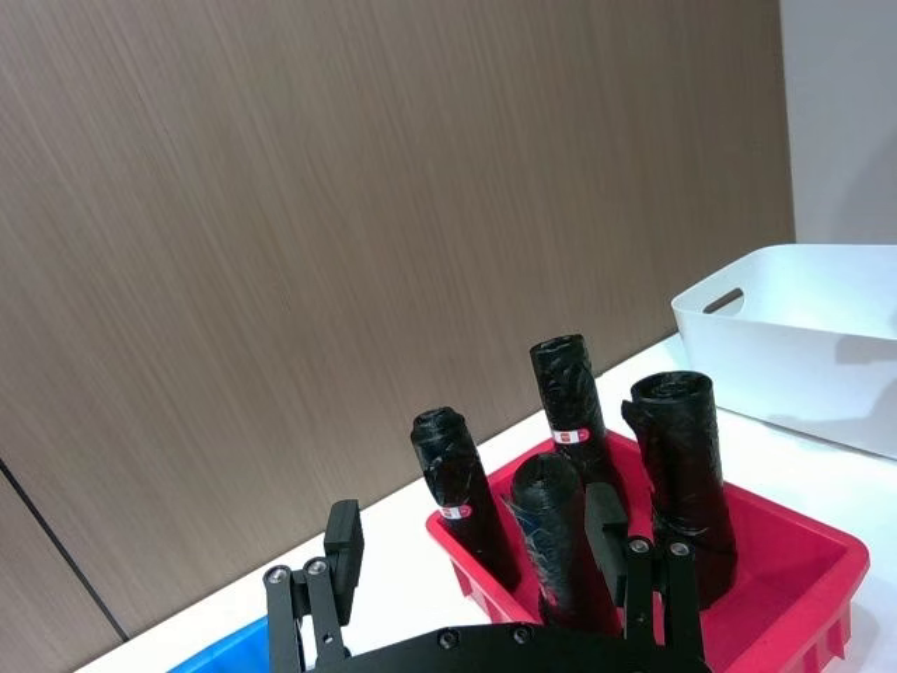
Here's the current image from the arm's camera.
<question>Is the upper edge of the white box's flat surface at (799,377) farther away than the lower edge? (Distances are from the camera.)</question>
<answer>No</answer>
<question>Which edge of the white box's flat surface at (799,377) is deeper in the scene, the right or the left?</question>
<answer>Left</answer>
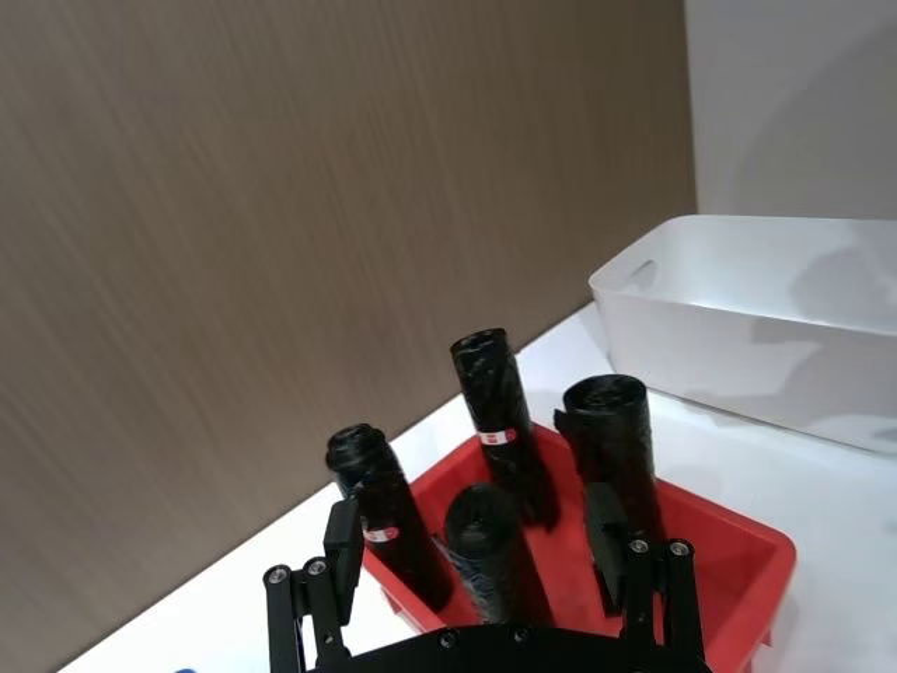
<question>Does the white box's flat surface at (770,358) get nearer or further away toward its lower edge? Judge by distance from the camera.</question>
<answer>Further away</answer>
